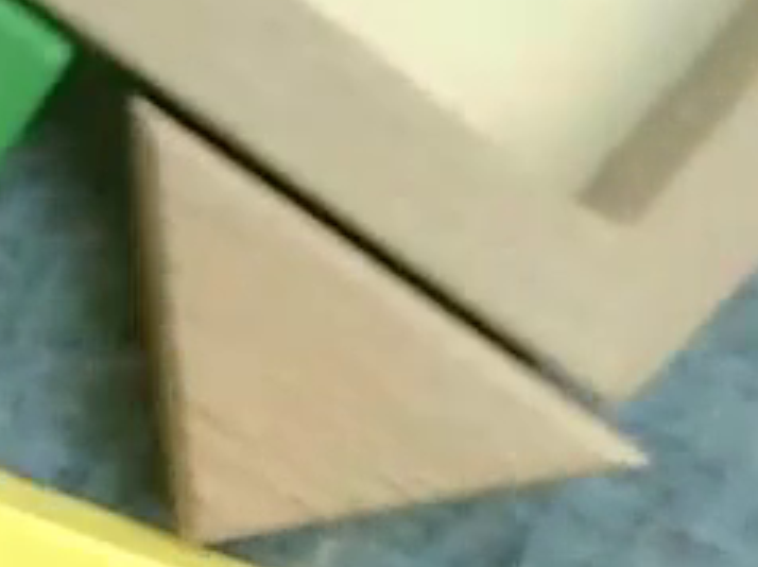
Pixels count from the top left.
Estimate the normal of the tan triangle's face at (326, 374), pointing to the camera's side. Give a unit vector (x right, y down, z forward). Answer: (0.31, 0.22, -0.92)
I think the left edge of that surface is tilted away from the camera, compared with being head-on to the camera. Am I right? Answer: no
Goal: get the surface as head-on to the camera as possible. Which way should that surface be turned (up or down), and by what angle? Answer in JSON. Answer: {"turn": "up", "degrees": 17}
